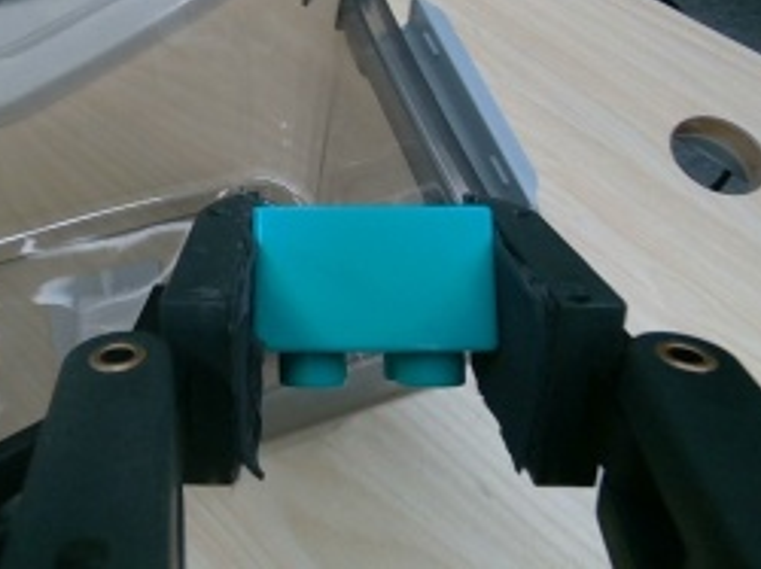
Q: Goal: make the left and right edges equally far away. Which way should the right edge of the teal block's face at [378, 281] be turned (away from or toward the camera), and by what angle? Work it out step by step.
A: Normal (right, down, forward): x=0.08, y=-0.06, z=-0.99
Result: Turn it toward the camera by 4 degrees.
